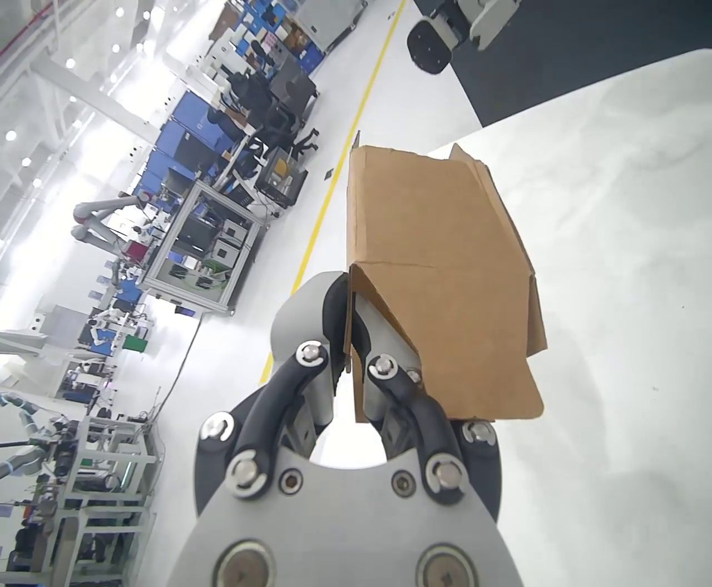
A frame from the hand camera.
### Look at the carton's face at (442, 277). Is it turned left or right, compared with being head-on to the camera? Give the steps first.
Normal (right, down, forward): [0.12, -0.52, -0.84]
Result: Right

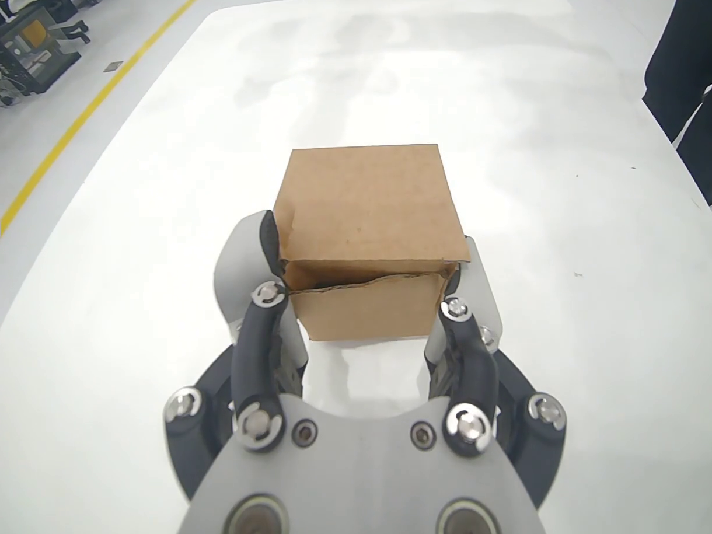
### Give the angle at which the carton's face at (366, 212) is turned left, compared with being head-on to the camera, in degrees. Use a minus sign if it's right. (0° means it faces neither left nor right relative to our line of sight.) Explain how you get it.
Normal (right, down, forward): [-0.08, -0.56, -0.83]
Result: 4

